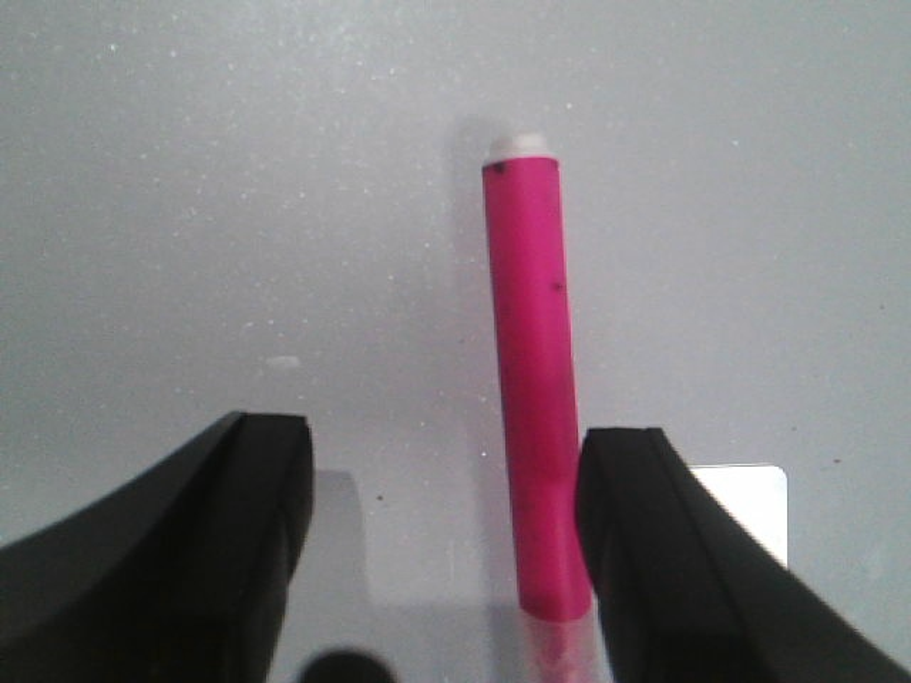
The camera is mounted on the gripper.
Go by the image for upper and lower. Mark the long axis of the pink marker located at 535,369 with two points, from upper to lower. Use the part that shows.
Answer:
519,135 and 554,621
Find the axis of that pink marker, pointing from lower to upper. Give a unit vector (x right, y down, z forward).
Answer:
x=-0.07, y=-0.99, z=-0.09
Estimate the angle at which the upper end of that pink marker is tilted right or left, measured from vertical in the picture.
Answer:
4 degrees left
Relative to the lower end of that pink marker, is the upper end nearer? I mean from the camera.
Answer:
yes
